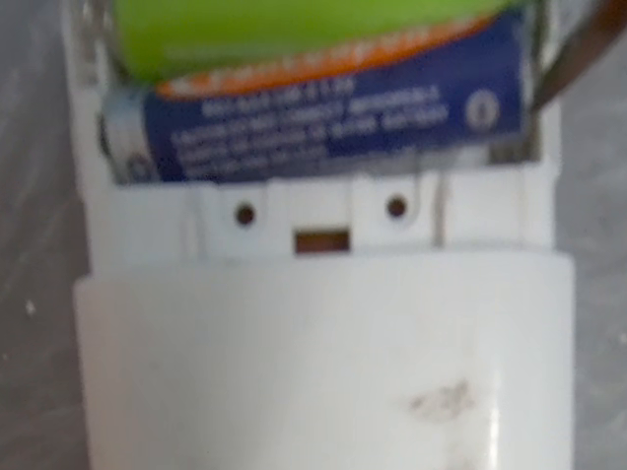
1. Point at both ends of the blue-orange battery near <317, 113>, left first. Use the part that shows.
<108, 153> and <530, 71>
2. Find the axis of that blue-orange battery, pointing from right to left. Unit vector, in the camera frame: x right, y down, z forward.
(-0.98, 0.16, 0.11)
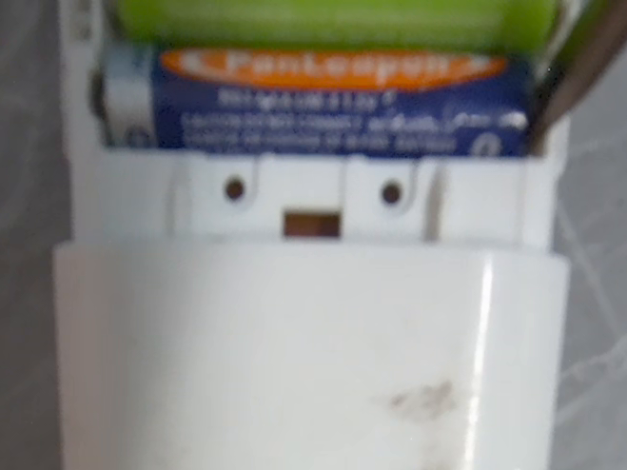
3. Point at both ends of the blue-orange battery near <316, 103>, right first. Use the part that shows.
<533, 106> and <102, 102>
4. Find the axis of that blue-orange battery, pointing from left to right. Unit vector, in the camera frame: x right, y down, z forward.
(1.00, 0.02, -0.01)
